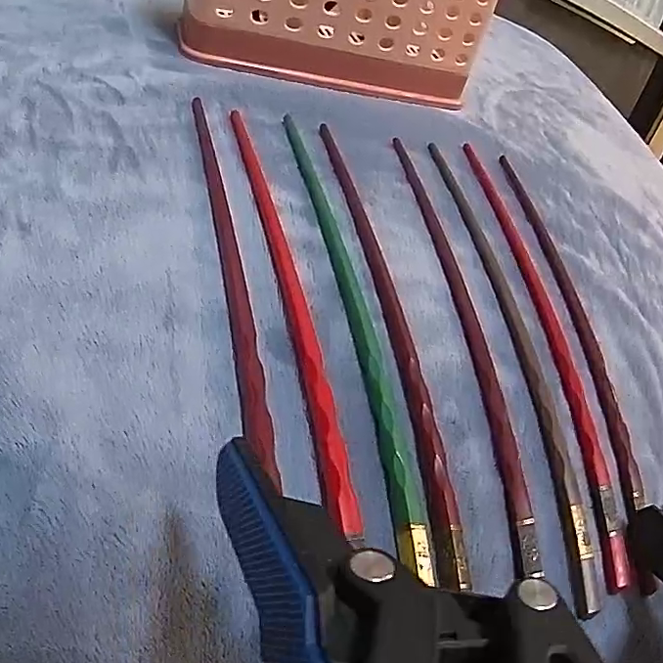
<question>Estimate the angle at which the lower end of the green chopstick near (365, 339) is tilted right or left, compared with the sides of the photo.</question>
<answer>Right by 16°</answer>
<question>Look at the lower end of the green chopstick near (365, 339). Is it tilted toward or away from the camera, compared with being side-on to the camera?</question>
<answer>Toward the camera</answer>
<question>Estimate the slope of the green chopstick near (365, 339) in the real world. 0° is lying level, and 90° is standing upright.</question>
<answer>1°</answer>
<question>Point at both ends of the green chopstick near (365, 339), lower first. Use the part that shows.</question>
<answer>(417, 568) and (285, 116)</answer>
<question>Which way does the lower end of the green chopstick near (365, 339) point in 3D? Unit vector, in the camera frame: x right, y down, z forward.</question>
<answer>(0.22, 0.79, -0.57)</answer>
